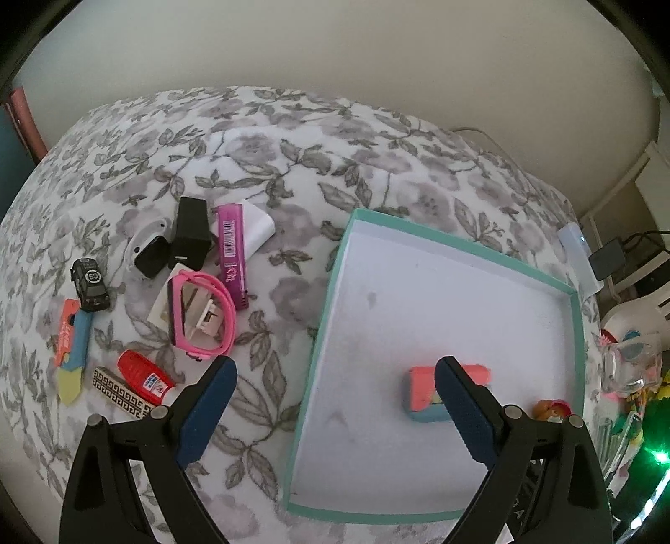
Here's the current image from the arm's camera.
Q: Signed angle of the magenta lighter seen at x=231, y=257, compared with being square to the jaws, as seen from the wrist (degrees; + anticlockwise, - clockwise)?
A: 3
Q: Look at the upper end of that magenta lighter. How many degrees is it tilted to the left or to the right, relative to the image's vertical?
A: 6 degrees to the left
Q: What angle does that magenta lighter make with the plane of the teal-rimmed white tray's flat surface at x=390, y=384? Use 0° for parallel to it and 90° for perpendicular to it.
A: 36 degrees
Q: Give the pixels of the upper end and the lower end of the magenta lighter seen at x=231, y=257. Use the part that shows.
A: x=227, y=203 and x=238, y=310
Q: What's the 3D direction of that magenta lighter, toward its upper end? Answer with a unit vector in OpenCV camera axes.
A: [-0.05, -0.98, -0.19]
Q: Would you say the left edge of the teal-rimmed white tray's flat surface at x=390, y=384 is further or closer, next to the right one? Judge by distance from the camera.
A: closer
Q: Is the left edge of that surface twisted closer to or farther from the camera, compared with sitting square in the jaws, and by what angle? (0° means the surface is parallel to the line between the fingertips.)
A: 5 degrees closer to the camera
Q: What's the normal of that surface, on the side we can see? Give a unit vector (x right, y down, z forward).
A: [0.11, -0.43, -0.90]
